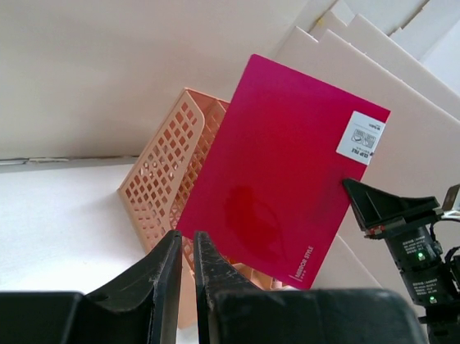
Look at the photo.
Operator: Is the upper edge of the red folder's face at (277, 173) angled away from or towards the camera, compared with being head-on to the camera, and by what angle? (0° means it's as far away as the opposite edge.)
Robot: away by 1 degree
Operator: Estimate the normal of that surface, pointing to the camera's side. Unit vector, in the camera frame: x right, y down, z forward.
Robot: (-0.05, -0.03, -1.00)
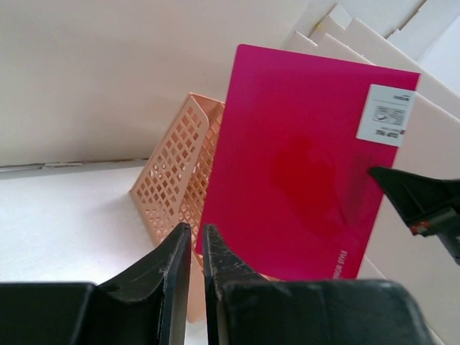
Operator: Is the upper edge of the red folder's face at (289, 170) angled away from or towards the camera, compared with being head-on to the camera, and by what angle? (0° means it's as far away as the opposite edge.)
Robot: towards by 3 degrees
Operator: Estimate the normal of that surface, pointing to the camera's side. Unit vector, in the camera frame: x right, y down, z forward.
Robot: (-0.17, 0.06, -0.98)
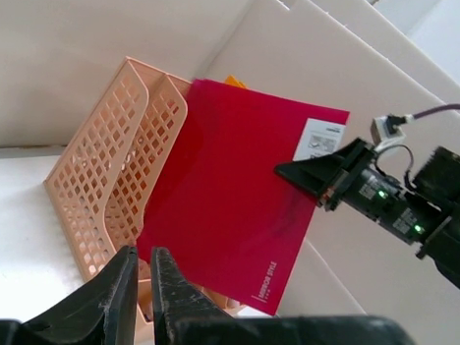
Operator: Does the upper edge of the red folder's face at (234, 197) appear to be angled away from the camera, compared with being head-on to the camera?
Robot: yes
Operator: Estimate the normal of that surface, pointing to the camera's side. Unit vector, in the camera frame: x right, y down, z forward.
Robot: (-0.19, -0.25, -0.95)
